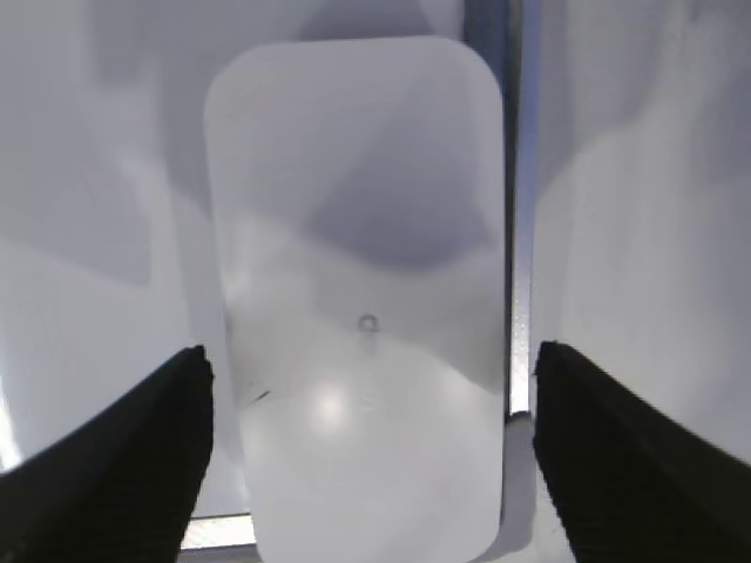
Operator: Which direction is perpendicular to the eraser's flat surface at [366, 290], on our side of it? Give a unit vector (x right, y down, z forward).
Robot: x=0.12, y=0.27, z=-0.96
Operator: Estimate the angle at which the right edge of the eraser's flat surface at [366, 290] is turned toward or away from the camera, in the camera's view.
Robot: 6 degrees away from the camera
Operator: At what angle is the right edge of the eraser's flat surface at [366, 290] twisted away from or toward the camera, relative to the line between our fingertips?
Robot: 5 degrees away from the camera
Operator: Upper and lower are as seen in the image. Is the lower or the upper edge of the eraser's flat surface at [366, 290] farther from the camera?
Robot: the lower edge
